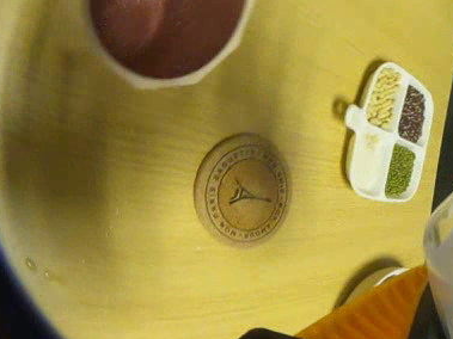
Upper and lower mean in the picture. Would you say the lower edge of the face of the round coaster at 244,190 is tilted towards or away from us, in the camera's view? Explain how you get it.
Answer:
Normal (right, down, forward): (0.59, 0.12, -0.80)
Result: away
